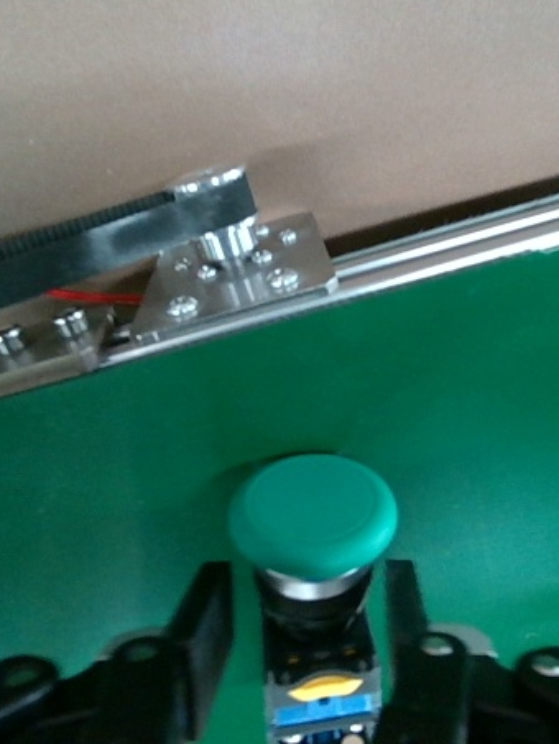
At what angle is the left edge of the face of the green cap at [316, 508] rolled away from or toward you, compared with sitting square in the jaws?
0 degrees
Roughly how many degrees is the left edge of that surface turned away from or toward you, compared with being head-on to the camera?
3 degrees away
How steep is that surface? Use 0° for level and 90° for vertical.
85 degrees
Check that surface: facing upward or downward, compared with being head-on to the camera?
Up
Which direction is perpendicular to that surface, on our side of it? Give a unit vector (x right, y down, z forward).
[-0.07, -0.84, -0.54]
